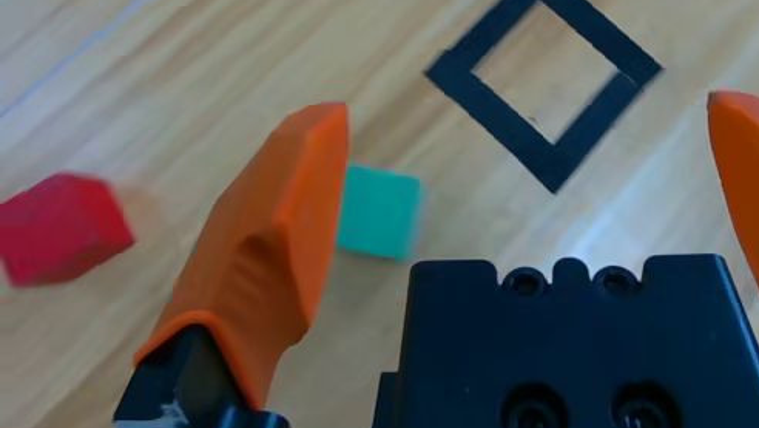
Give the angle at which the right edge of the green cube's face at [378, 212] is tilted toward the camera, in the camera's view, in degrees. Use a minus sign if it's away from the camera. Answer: 8
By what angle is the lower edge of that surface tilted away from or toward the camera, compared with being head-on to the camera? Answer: toward the camera by 4 degrees
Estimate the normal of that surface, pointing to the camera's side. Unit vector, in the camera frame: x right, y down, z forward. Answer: [-0.13, -0.06, -0.99]
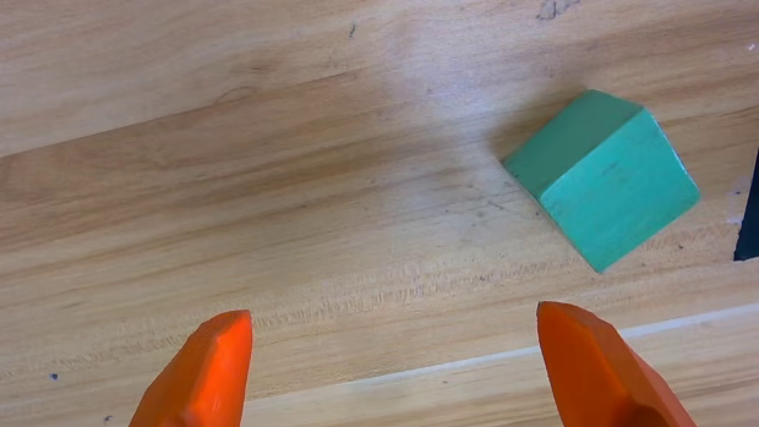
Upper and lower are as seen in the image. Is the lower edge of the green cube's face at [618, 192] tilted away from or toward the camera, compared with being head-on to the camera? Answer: away from the camera
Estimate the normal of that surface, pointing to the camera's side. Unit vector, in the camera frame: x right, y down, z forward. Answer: [0.05, 0.36, -0.93]
